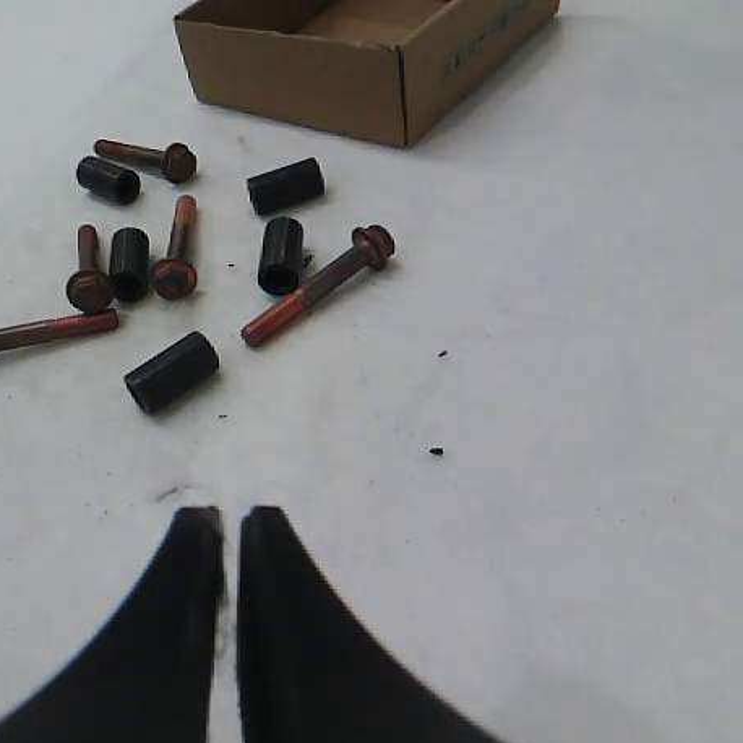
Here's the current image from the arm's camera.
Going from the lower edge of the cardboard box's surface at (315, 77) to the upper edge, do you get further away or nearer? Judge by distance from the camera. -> Nearer
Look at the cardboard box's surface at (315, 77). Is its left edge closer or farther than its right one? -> Farther
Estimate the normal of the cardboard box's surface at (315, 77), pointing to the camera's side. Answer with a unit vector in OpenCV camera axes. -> x=-0.55, y=0.65, z=-0.52
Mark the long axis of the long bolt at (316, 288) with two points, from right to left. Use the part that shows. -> (389, 233) and (245, 342)
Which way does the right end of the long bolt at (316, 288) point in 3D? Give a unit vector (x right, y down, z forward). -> x=0.72, y=-0.59, z=0.37
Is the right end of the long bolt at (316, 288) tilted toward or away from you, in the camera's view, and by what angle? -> 23° away
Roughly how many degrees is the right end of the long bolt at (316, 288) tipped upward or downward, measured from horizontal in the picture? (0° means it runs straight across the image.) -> 37° up
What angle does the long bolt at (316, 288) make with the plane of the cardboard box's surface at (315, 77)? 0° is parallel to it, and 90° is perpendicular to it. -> 77°
